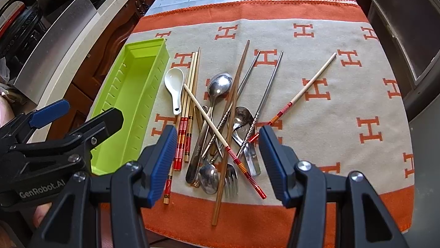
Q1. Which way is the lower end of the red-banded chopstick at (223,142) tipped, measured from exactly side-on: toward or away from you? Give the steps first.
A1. Ends: lower (265,198); upper (184,84)
Axis, upper to lower (right, down, forward): [0.52, 0.71, -0.48]
Result: toward

